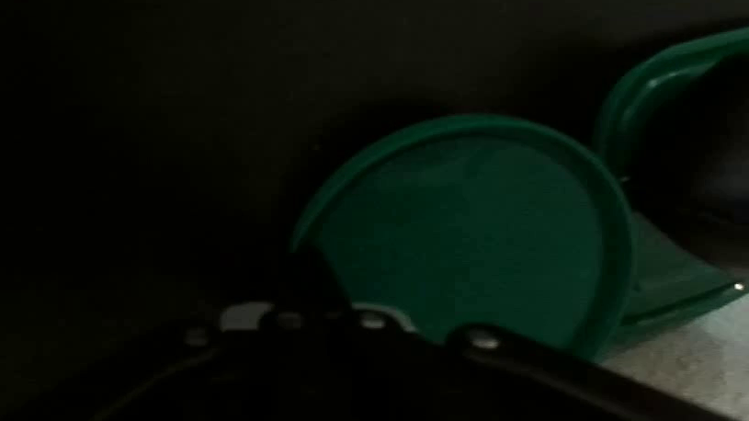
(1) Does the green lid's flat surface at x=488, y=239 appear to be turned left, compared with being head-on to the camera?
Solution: no
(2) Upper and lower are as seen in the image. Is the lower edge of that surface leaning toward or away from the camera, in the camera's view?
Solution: away
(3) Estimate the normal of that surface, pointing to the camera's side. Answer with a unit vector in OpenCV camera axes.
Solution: (0.38, 0.34, -0.86)
